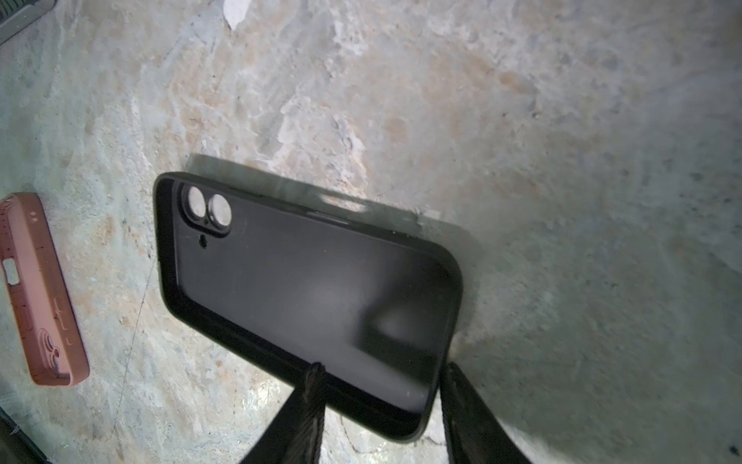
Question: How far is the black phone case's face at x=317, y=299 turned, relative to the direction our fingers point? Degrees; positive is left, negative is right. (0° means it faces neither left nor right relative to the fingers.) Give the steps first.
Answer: Normal (right, down, forward): [-0.41, 0.17, -0.90]
Fingers: [0.02, -0.46, 0.89]
Result: 24

